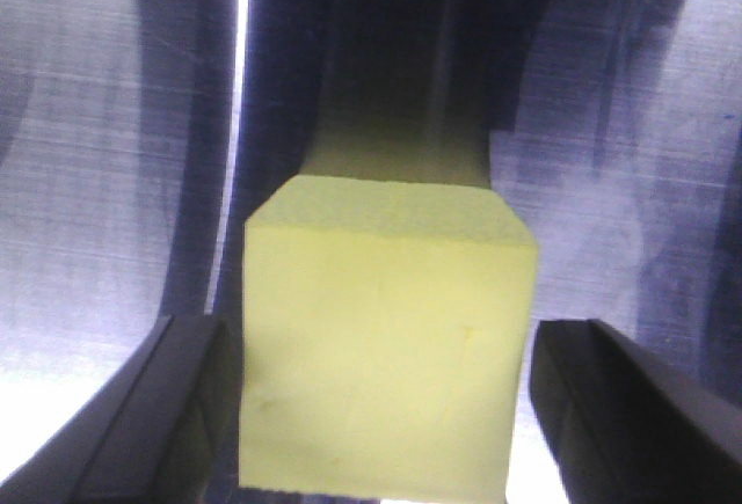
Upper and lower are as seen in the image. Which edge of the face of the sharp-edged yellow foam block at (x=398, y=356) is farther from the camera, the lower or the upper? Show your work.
Normal (right, down, forward): x=-0.12, y=0.19, z=-0.97
Result: lower
